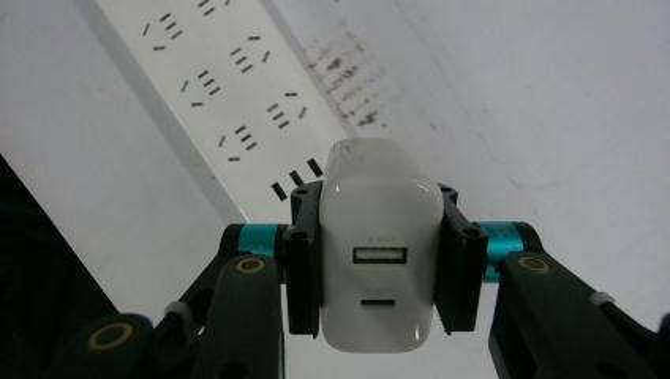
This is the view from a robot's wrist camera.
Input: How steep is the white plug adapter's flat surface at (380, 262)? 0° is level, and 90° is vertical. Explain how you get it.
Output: Normal (right, down, forward): x=0.01, y=0.28, z=-0.96
Up: x=0.00, y=0.08, z=-1.00
Result: 12 degrees.
